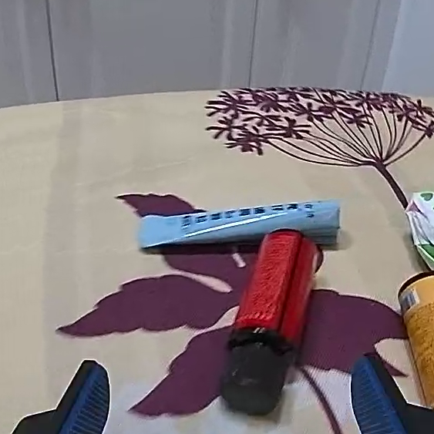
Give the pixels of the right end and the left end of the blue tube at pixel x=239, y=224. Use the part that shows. x=340, y=213 and x=138, y=236
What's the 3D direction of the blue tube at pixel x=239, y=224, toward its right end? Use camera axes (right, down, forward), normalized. x=0.99, y=-0.11, z=-0.06
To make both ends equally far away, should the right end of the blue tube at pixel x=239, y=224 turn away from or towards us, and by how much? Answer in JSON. {"turn": "away", "degrees": 1}
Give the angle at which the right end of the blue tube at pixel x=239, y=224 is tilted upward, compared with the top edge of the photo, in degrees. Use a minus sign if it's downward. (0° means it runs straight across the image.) 6
